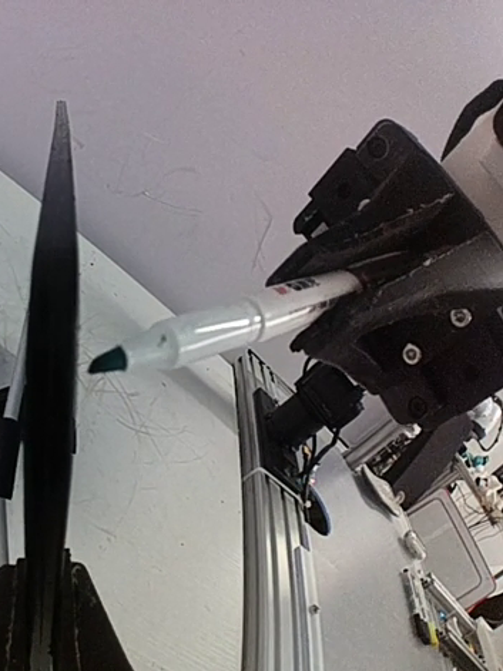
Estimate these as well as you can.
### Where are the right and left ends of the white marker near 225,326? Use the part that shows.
362,280 and 88,369

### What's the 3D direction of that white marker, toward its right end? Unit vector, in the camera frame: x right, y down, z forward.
[0.66, -0.23, 0.72]

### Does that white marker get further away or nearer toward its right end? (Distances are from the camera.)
Further away

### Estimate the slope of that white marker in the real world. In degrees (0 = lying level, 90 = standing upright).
27 deg

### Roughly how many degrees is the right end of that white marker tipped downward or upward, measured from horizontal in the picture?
18 deg upward

